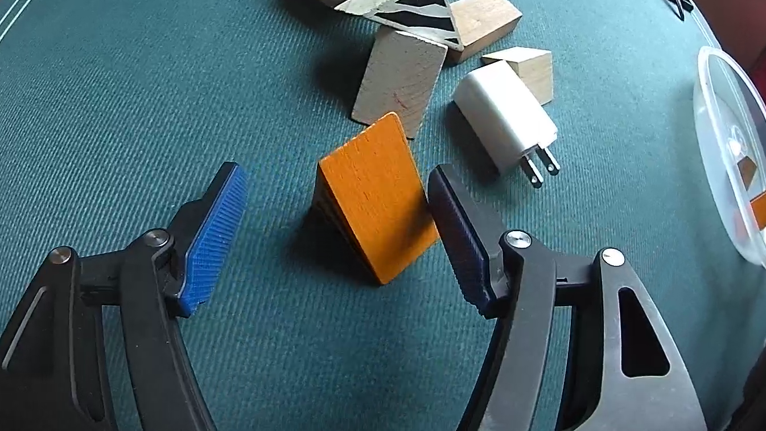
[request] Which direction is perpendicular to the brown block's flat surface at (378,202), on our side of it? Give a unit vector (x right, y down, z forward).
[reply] x=0.55, y=0.33, z=-0.76
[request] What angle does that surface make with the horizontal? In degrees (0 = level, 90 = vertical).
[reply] 40°
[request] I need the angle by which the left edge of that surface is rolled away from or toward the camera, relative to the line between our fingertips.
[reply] 25° toward the camera
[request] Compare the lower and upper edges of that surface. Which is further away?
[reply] the lower edge
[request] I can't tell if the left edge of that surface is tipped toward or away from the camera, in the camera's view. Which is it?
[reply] toward the camera
